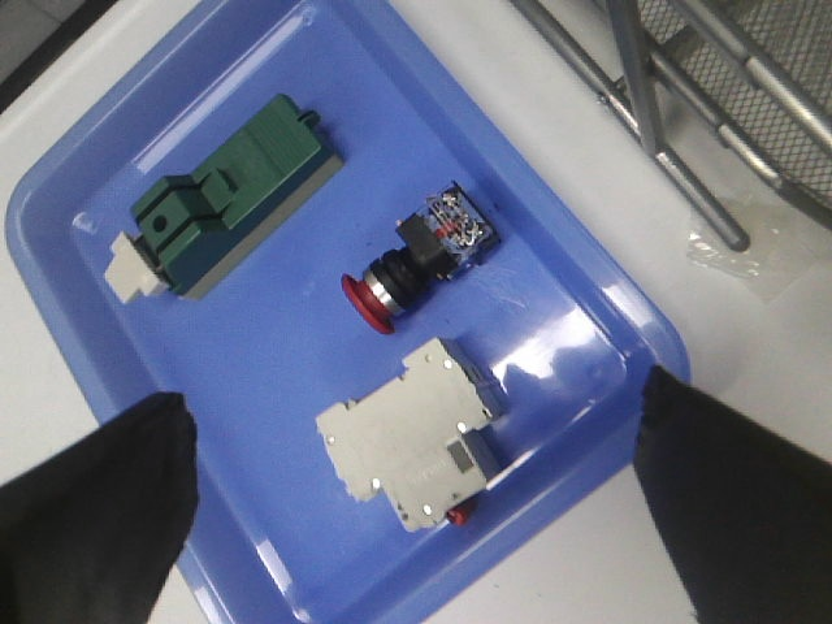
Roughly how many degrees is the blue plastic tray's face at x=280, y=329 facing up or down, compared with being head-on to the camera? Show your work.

Normal (right, down, forward): x=-0.28, y=-0.06, z=-0.96
Result: up by 3°

